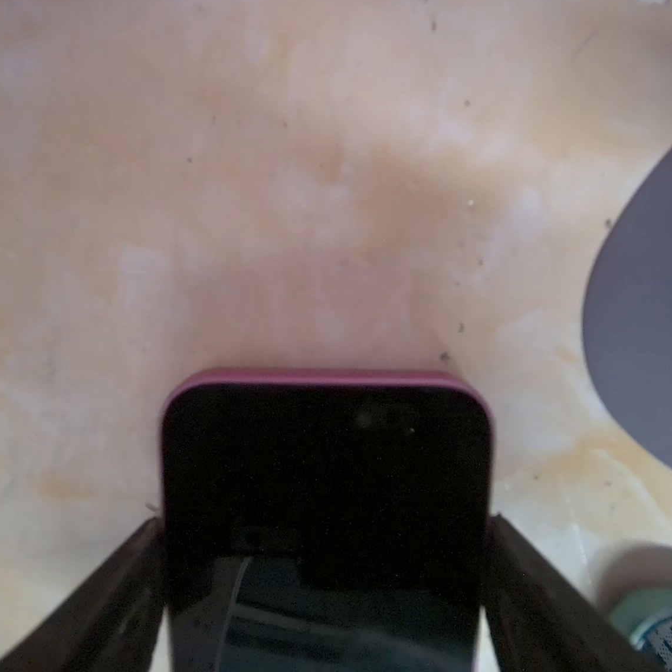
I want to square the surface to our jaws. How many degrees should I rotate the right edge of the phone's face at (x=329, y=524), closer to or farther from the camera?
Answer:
0°
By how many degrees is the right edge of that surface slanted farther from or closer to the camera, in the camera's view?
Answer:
2° farther
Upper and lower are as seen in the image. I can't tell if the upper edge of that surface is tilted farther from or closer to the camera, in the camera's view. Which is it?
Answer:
closer
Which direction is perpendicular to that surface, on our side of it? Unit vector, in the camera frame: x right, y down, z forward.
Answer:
[0.04, 0.16, -0.99]
